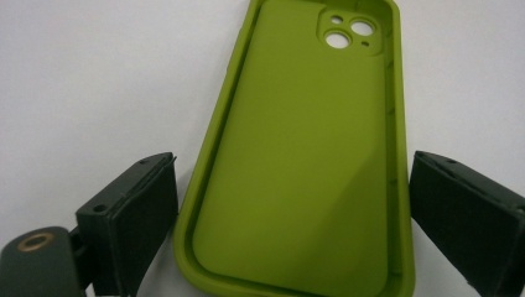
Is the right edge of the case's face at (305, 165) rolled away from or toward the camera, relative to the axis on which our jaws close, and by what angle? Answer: Away by 3°.
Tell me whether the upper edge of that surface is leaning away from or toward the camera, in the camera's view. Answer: Away.
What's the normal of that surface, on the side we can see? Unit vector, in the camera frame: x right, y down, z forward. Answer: (0.06, -0.43, -0.90)
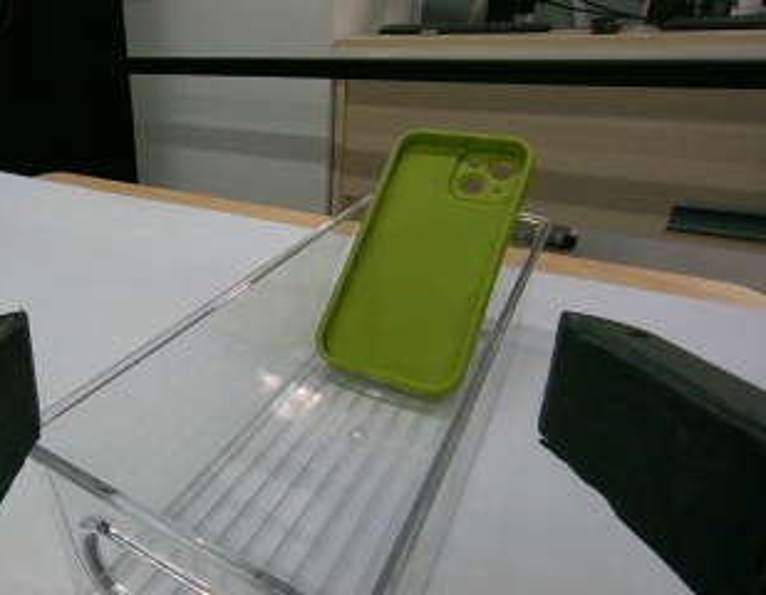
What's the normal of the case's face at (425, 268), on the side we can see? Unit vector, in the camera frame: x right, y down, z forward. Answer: (-0.11, -0.43, -0.89)
